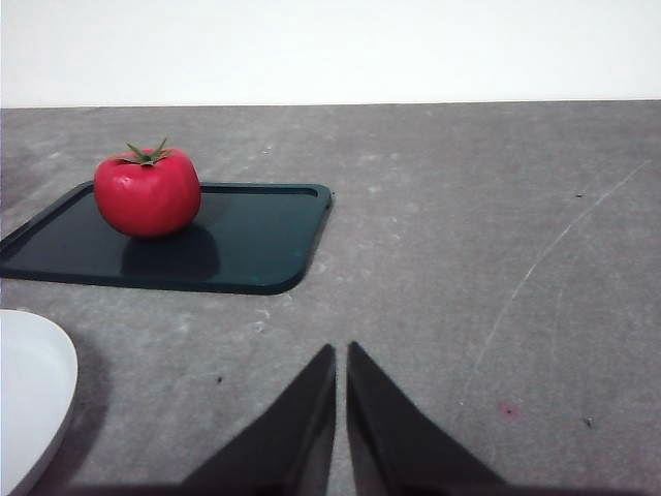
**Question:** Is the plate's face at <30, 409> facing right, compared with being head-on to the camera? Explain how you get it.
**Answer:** Normal (right, down, forward): (-0.11, -0.81, -0.57)
Result: no

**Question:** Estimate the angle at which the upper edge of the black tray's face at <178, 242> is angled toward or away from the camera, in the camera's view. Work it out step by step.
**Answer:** Normal (right, down, forward): (-0.07, -0.84, -0.54)
Result: 61 deg away

